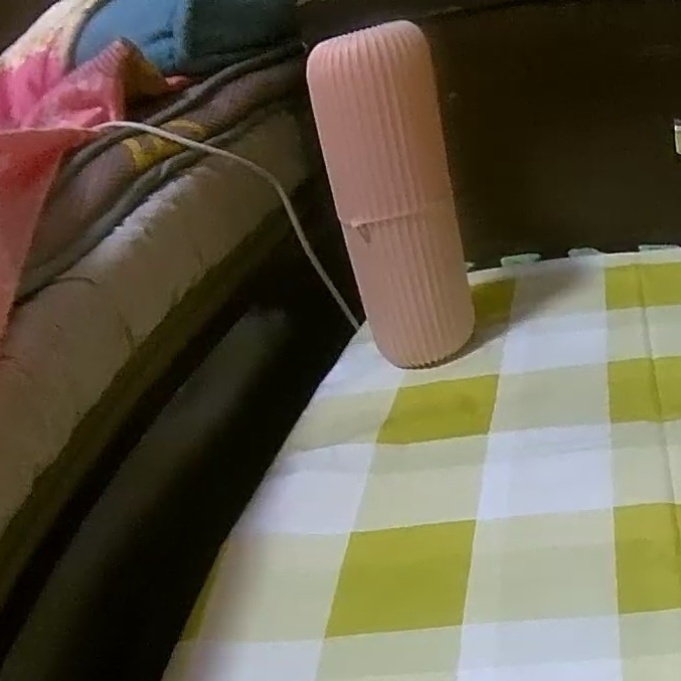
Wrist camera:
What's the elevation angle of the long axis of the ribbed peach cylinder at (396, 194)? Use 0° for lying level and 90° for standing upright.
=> 89°
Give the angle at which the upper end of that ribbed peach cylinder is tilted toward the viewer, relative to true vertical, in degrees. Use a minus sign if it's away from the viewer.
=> -1
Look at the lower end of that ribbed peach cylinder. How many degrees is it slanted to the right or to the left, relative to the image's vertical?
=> right by 11°
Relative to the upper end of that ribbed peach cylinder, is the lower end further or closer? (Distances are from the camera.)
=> further
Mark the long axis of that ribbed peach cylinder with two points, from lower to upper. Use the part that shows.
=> (432, 364) and (369, 27)
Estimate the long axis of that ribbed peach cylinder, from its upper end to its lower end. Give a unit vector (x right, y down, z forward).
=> x=0.29, y=0.87, z=0.41
